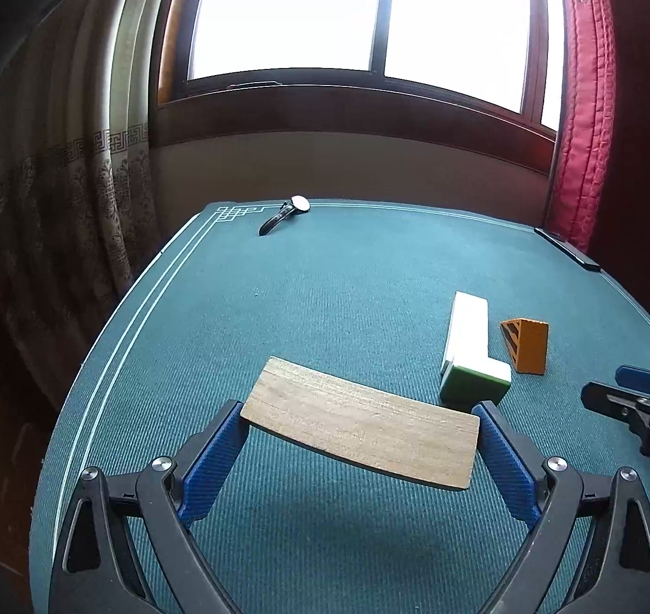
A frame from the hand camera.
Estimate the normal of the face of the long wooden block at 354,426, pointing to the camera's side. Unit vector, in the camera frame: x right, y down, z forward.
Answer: (-0.08, -0.68, -0.73)
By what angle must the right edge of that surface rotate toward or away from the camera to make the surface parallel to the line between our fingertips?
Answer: turn it 1° away from the camera
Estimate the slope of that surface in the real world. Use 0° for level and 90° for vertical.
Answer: 12°
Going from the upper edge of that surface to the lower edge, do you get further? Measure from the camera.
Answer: no
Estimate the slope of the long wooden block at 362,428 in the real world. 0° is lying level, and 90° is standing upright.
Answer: 1°
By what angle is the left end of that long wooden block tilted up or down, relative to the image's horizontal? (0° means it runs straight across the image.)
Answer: 18° up
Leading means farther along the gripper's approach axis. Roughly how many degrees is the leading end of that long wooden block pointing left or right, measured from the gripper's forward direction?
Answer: 73° left
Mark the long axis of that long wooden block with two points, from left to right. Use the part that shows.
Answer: 251,386 and 477,458
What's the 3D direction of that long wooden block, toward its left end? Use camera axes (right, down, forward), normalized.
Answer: (-0.91, -0.24, 0.33)
